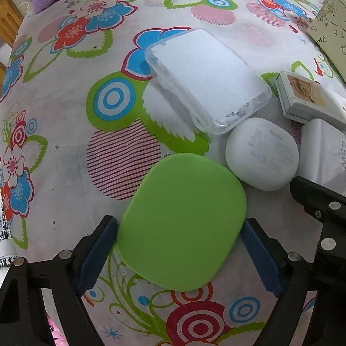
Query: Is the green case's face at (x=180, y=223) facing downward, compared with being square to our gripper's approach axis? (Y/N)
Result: N
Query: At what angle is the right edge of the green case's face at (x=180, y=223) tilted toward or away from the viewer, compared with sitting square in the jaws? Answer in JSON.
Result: {"direction": "toward", "degrees": 1}
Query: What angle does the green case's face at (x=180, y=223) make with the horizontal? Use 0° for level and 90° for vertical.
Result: 3 degrees
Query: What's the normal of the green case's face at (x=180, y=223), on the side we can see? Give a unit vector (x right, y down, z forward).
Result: (-0.04, -0.19, -0.98)
